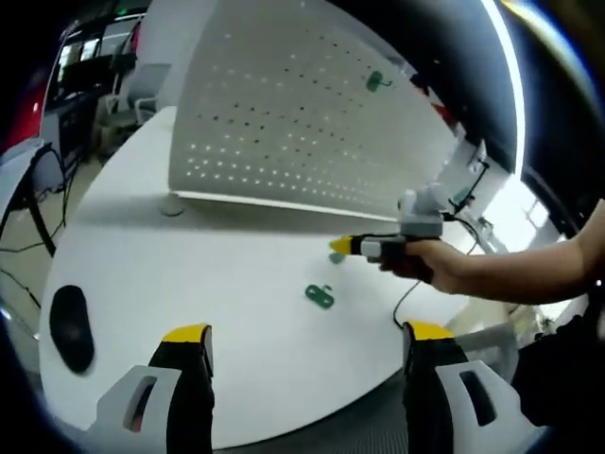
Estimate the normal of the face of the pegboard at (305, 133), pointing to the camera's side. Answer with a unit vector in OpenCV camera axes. [0.35, 0.69, -0.63]
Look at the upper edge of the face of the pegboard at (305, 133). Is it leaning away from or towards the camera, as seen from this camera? towards
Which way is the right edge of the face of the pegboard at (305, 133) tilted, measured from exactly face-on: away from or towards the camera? away
